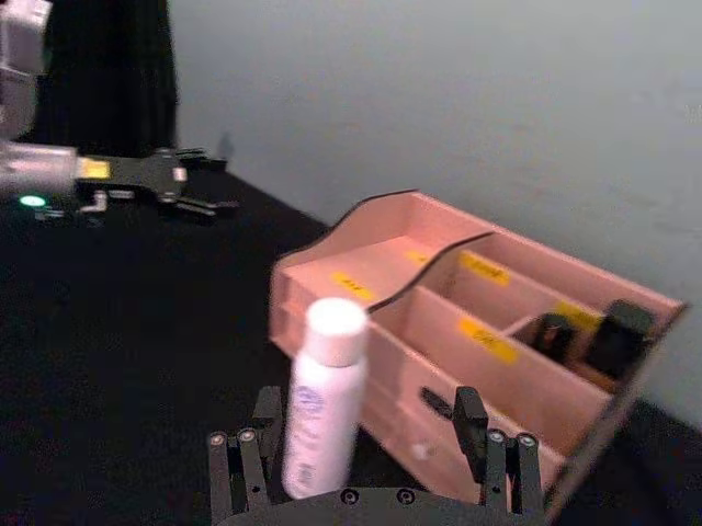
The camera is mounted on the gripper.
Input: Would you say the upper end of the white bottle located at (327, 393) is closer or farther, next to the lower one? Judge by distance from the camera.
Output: closer
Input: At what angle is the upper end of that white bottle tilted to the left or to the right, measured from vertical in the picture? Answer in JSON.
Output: {"direction": "right", "degrees": 8}
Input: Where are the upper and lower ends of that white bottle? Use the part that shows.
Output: (341, 299) and (312, 500)
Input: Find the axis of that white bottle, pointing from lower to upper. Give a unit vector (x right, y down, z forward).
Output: (0.13, -0.90, -0.42)
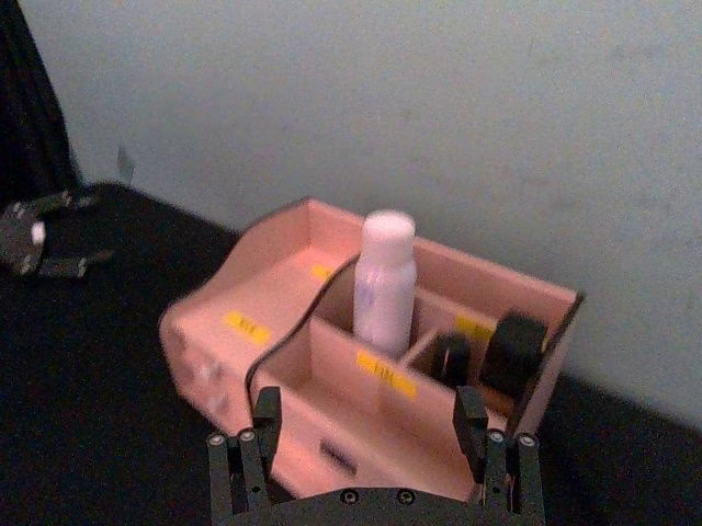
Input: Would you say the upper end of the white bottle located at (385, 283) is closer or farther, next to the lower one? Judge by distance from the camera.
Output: closer
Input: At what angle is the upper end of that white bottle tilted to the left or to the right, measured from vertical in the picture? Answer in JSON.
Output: {"direction": "right", "degrees": 3}
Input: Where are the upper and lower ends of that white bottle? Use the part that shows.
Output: (390, 210) and (381, 357)
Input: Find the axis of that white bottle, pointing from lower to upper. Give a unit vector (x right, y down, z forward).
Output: (0.02, -0.89, -0.45)
